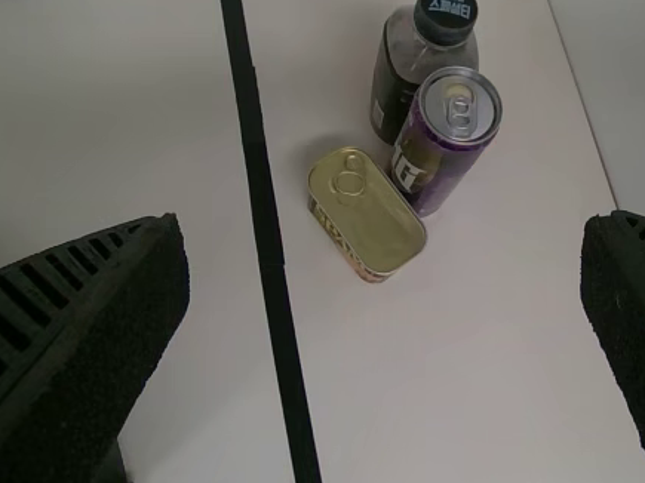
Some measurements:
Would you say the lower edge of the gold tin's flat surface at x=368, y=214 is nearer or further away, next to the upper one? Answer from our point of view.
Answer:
Nearer.
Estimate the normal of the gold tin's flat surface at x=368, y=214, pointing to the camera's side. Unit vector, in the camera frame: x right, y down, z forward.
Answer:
(0.00, -0.24, -0.97)
